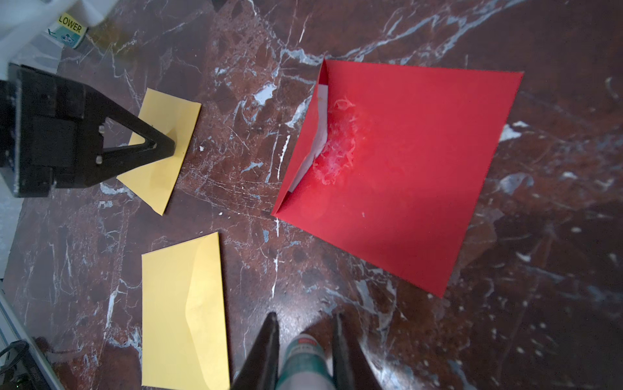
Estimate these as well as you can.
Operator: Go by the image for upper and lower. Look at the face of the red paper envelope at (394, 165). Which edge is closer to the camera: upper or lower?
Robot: The lower edge.
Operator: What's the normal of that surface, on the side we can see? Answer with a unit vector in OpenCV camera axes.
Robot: [-0.39, -0.15, -0.91]
